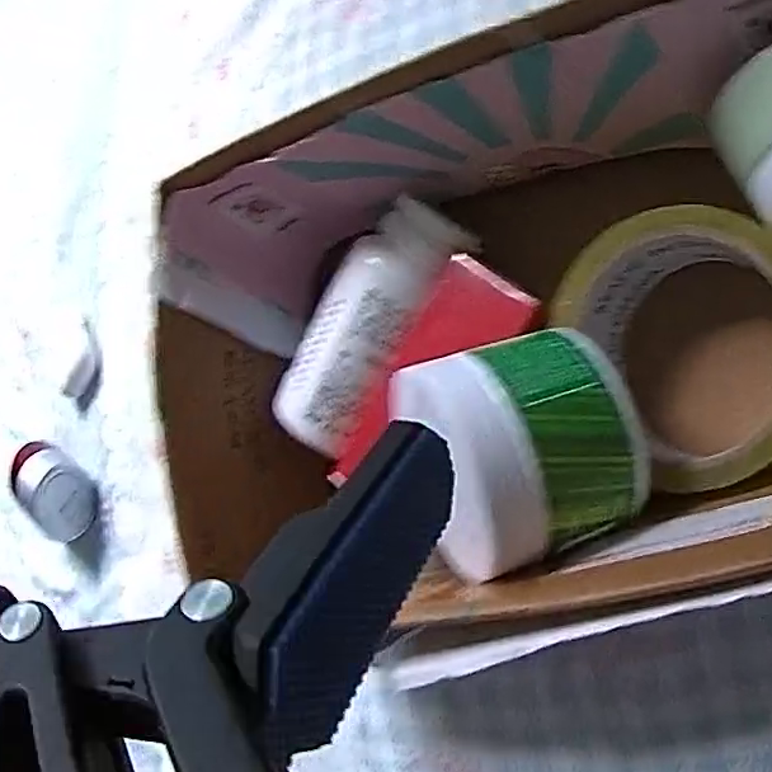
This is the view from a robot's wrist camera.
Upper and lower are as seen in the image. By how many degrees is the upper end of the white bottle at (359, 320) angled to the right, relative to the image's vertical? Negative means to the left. 30
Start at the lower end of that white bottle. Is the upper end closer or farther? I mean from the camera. closer
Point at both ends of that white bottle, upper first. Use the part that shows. (429, 205) and (294, 438)
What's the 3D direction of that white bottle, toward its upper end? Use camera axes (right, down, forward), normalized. x=0.51, y=-0.83, z=-0.21
